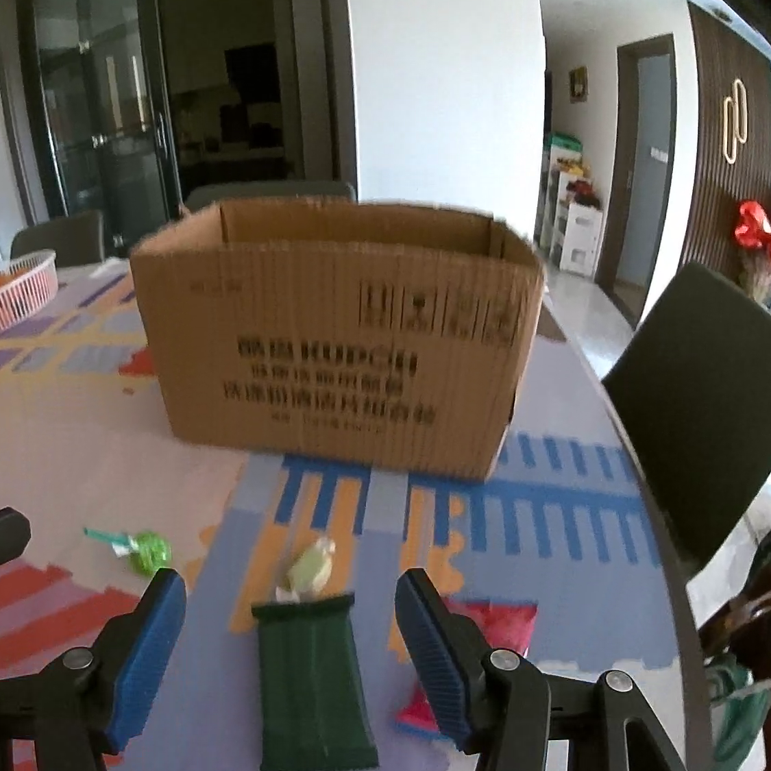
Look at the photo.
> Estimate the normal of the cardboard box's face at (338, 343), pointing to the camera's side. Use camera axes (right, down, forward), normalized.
(-0.11, 0.57, -0.81)
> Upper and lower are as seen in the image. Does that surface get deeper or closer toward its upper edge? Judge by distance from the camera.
closer
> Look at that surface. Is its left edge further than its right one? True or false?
true
